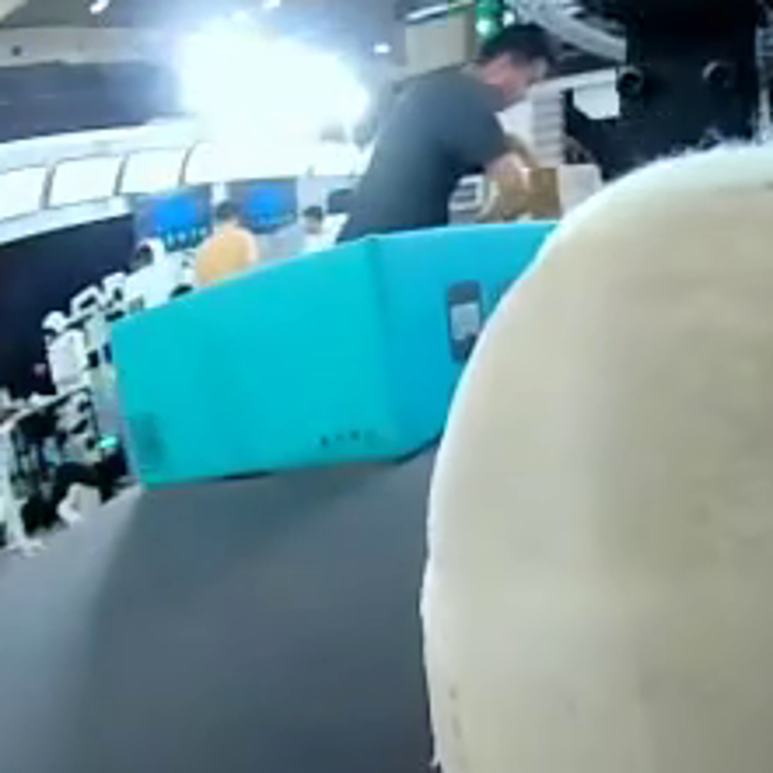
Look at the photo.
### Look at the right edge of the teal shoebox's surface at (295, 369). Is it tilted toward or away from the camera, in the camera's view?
toward the camera

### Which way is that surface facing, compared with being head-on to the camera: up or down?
down

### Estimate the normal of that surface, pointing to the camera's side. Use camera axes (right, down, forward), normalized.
x=-0.53, y=0.25, z=-0.81

